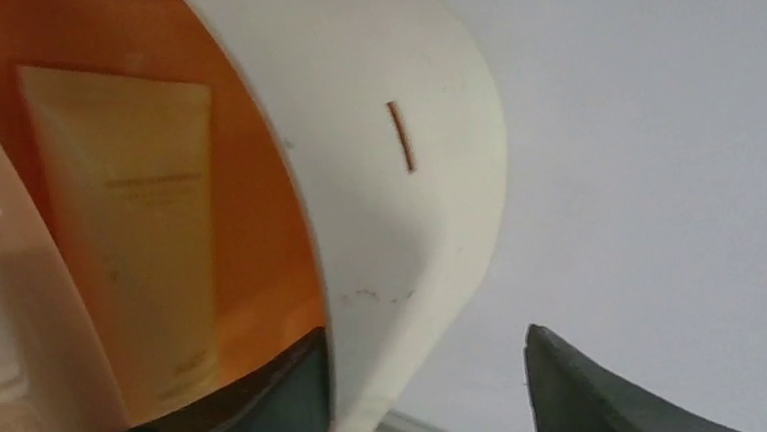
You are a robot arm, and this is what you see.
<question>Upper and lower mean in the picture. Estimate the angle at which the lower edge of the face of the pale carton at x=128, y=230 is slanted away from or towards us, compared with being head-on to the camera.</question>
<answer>Towards us by 5 degrees.</answer>
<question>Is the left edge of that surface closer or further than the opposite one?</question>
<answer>Closer.</answer>
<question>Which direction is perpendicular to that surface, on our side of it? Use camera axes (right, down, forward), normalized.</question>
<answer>x=0.73, y=-0.09, z=-0.67</answer>
